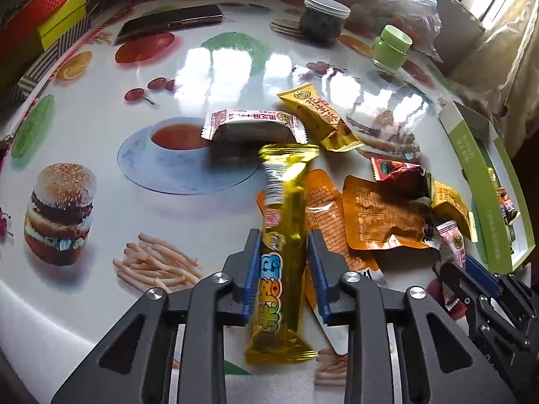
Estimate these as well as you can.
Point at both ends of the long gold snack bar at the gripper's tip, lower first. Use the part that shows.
column 274, row 364 and column 289, row 143
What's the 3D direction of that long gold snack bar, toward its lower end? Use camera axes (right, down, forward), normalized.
(-0.09, 0.93, -0.34)
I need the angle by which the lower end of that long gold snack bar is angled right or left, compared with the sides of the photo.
Left by 4 deg.
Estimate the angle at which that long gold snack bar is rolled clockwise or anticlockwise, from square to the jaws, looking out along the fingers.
Clockwise by 5 deg.
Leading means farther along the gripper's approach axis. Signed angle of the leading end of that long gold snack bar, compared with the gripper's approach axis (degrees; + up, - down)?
49
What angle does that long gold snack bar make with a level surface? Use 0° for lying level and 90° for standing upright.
2 deg.
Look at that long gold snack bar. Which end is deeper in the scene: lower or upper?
Upper.
